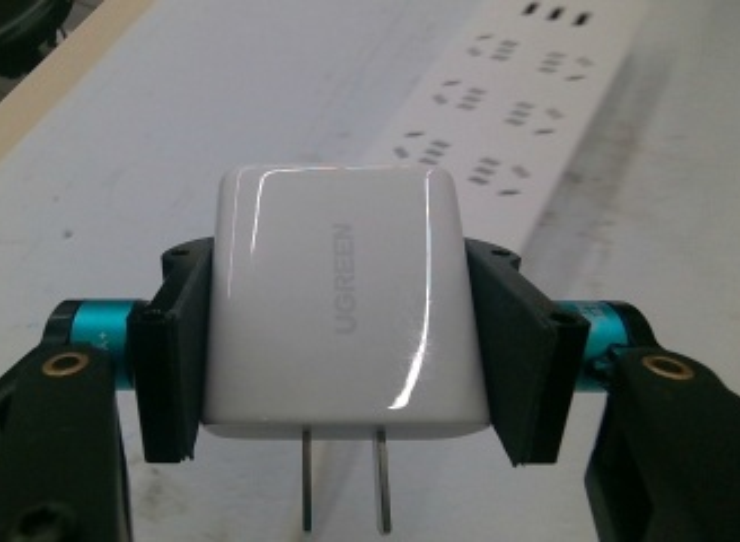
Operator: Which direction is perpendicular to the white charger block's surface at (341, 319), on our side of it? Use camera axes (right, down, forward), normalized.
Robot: [0.09, -0.32, -0.94]
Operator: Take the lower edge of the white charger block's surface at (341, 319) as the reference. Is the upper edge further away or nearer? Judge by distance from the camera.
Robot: further away
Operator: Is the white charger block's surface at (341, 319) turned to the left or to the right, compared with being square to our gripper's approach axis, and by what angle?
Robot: 5 degrees to the left
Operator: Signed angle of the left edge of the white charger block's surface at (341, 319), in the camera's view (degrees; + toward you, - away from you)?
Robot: 2
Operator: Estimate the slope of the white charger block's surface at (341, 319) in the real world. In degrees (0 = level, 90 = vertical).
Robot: 13 degrees
